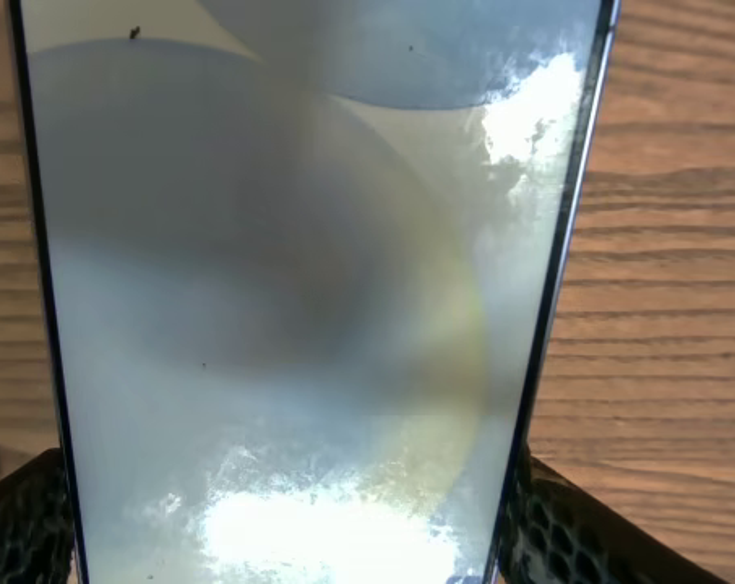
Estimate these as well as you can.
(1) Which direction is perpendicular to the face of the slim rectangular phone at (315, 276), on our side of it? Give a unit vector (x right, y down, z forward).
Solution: x=0.14, y=0.30, z=-0.94
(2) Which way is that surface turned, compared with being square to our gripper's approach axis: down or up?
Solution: Up
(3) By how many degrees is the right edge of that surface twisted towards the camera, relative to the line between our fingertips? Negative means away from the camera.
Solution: -1
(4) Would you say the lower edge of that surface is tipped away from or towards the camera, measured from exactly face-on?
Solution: Away from the camera
